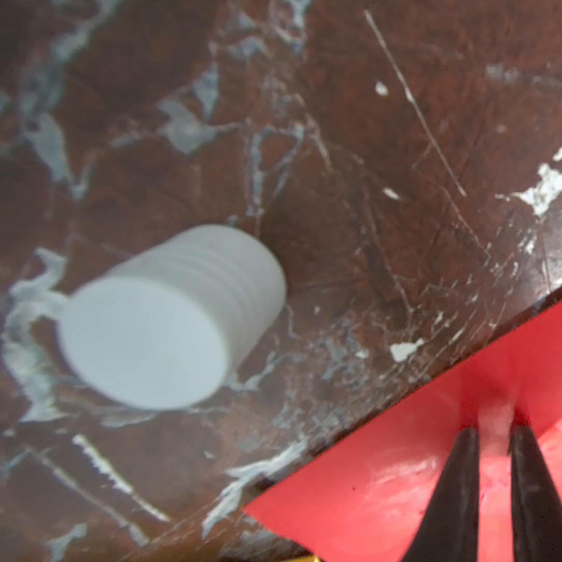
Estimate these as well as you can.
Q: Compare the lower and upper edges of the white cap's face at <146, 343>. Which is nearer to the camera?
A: Upper
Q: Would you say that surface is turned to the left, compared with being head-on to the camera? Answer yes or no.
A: Yes
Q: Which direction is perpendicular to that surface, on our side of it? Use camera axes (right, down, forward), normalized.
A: (-0.38, 0.44, -0.81)
